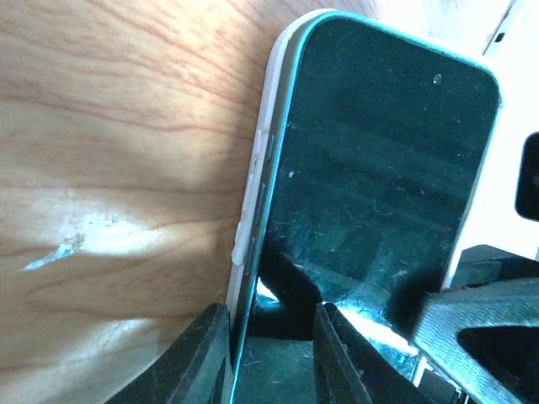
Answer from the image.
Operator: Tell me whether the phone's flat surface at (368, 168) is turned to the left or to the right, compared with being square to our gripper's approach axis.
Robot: Right.
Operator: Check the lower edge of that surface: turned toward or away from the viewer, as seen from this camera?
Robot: Away.
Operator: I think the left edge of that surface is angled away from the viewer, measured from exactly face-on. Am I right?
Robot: No.
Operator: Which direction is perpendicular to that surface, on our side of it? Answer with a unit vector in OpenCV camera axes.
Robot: x=0.30, y=0.22, z=-0.93
